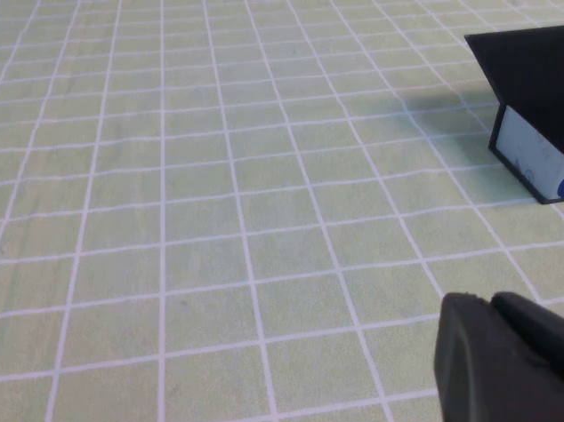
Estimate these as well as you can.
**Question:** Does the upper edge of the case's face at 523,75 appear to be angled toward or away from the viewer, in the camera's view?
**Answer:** Away from the viewer

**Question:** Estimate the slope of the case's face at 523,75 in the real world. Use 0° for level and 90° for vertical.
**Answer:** 18 degrees

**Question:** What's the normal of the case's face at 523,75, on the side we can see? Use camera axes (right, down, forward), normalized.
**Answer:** x=-0.20, y=-0.57, z=-0.80

